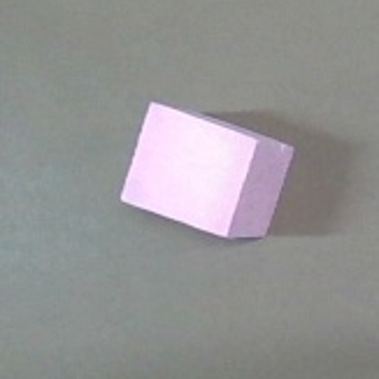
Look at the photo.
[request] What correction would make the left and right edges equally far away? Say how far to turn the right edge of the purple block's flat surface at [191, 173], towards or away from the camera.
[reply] Turn it away from the camera by 25 deg
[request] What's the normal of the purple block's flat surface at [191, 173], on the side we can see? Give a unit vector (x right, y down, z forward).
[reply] (-0.43, -0.02, -0.90)
